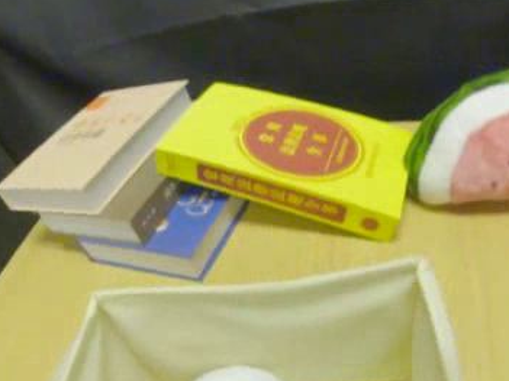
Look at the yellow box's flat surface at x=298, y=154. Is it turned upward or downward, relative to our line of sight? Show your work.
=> Normal (right, down, forward): (0.03, -0.69, -0.73)
Result: Up
